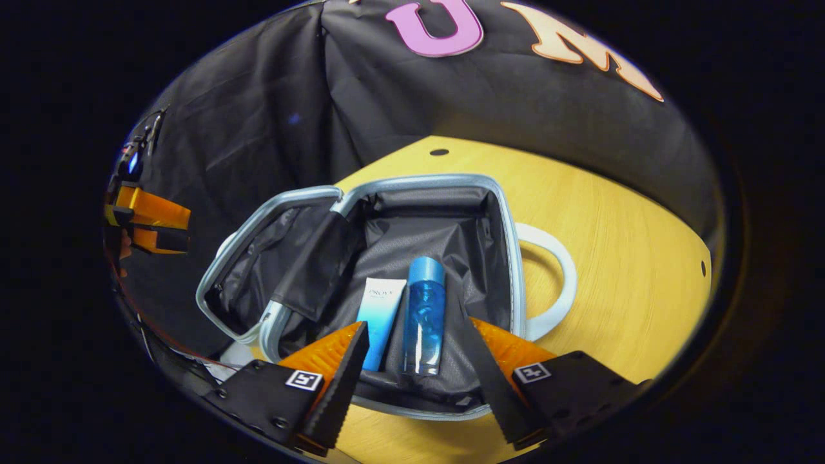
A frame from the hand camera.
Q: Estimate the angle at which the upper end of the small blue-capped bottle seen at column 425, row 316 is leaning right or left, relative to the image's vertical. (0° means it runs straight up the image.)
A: 5 degrees right.
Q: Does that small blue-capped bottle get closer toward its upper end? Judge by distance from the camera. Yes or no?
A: No.
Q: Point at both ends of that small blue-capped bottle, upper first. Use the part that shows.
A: column 429, row 256 and column 419, row 375
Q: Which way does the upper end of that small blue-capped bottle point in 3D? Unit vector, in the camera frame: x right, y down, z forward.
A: x=0.09, y=-0.77, z=0.63
